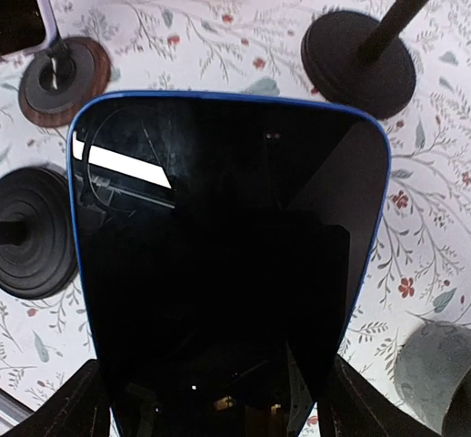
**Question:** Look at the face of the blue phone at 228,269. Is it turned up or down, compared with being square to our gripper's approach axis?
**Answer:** up

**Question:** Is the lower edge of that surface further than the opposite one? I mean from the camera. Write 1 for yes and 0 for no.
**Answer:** 1

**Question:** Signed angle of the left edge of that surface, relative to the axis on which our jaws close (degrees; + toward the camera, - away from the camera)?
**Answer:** 0

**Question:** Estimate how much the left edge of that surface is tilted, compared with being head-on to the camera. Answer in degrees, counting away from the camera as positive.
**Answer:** -4

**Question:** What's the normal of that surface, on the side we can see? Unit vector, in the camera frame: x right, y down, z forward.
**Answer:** [0.08, 0.30, -0.95]

